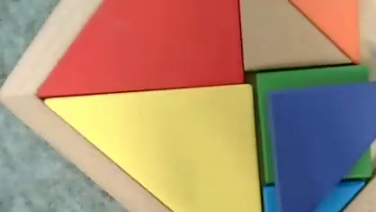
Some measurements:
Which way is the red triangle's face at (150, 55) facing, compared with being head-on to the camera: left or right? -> left
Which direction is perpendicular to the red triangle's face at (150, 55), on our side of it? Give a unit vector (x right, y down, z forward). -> [-0.22, 0.02, -0.98]
